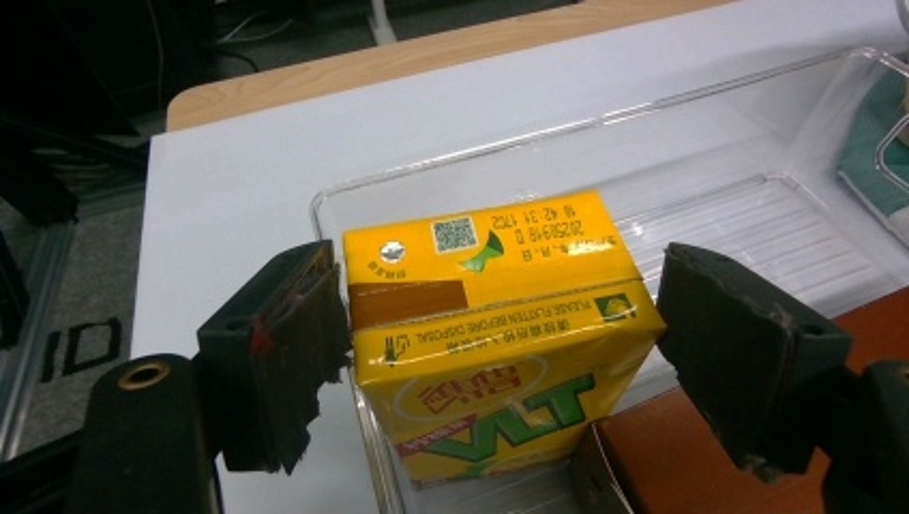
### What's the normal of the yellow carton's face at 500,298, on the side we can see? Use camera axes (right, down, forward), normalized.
x=-0.03, y=-0.53, z=-0.85

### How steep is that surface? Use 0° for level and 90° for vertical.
5°

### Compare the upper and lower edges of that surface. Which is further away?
The upper edge

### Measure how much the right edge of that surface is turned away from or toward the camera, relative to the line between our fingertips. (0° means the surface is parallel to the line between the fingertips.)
Toward the camera by 1°

